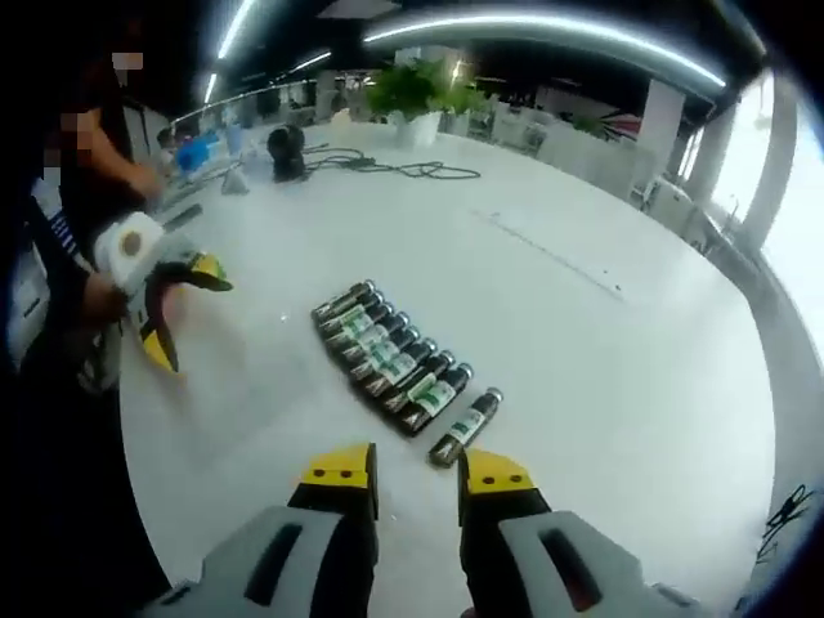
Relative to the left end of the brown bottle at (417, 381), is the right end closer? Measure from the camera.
no
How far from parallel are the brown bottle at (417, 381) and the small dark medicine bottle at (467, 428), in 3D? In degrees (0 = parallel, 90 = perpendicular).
2 degrees
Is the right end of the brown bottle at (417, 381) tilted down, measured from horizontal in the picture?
no
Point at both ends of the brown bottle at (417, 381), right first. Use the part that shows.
(451, 354) and (383, 408)
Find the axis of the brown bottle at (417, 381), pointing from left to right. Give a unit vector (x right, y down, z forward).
[0.74, -0.47, 0.48]
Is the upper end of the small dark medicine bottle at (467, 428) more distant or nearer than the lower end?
more distant
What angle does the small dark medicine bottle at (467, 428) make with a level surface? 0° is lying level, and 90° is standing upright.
1 degree
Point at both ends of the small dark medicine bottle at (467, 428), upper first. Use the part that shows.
(499, 391) and (433, 462)
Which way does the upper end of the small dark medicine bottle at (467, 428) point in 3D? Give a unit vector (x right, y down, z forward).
[0.72, -0.51, 0.48]
